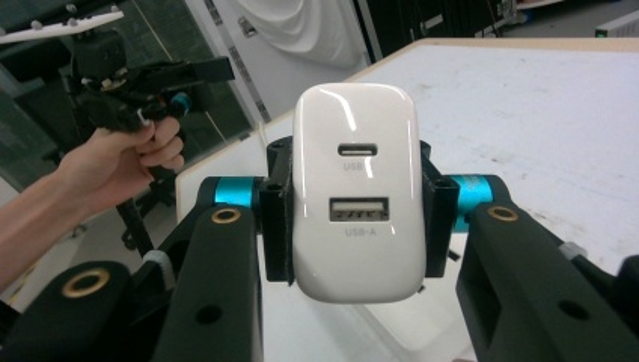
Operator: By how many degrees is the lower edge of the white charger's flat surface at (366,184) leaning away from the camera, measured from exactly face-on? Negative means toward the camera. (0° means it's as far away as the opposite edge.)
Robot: -8
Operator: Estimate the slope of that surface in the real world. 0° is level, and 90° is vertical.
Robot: 52 degrees
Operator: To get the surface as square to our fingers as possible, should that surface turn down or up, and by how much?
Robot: turn it 27 degrees down
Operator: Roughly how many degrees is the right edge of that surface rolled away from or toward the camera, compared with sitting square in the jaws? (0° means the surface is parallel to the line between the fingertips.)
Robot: 2 degrees toward
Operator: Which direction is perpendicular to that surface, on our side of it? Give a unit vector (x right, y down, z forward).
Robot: [-0.02, -0.15, -0.99]
